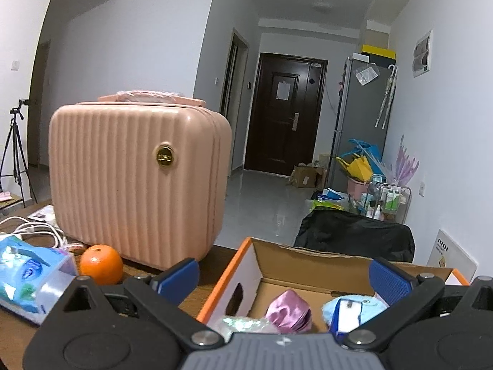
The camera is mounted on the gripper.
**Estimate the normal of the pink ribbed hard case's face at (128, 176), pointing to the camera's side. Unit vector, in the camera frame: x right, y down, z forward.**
(-0.21, 0.22, -0.95)

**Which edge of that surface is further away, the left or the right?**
left

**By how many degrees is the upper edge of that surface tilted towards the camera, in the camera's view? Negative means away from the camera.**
14

